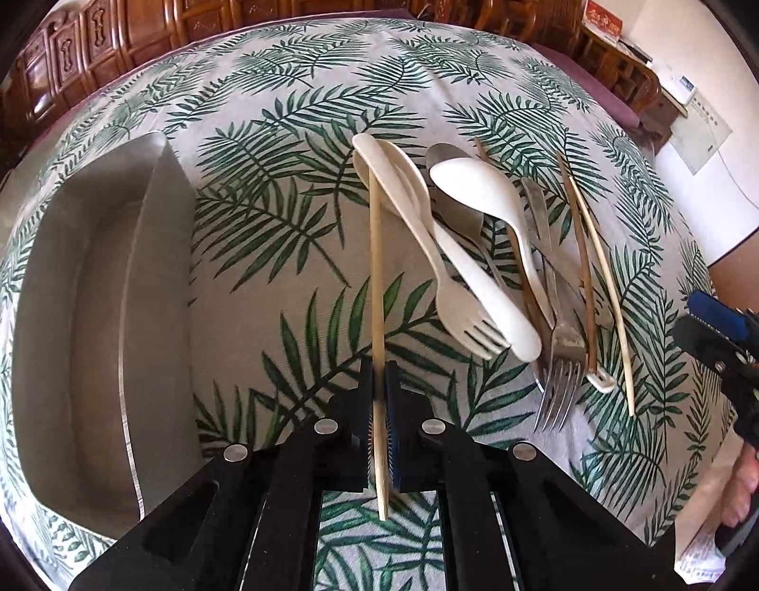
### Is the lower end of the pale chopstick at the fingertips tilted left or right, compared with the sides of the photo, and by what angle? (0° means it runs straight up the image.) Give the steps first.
Ends: lower (x=383, y=520); upper (x=374, y=172)
Result: right by 2 deg

